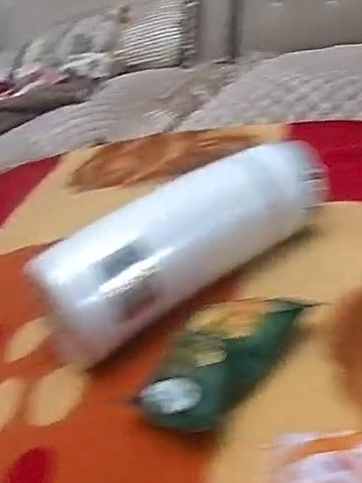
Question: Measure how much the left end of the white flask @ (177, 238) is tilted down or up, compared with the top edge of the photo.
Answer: 31° down

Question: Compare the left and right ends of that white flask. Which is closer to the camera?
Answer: Left

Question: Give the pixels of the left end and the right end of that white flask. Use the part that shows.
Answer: (44, 330) and (321, 164)

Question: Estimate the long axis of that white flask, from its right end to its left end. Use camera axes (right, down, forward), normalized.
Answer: (-0.78, 0.43, -0.45)

